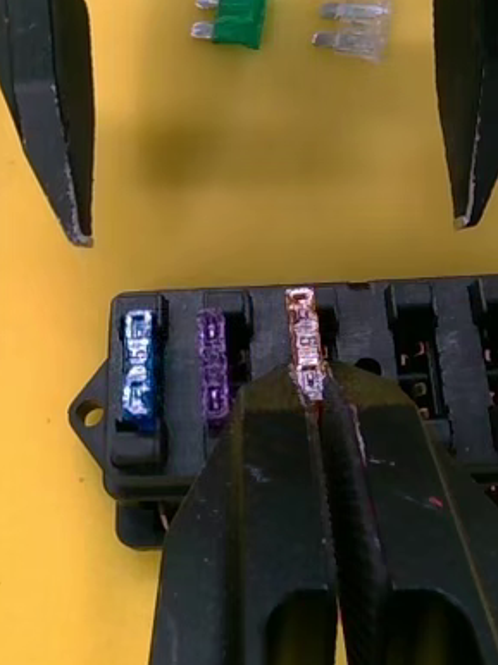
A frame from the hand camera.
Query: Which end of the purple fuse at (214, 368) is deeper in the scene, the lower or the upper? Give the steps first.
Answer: Ends: upper (210, 308); lower (218, 427)
Axis, lower to upper (right, down, forward): x=-0.08, y=-0.94, z=0.33
Result: upper
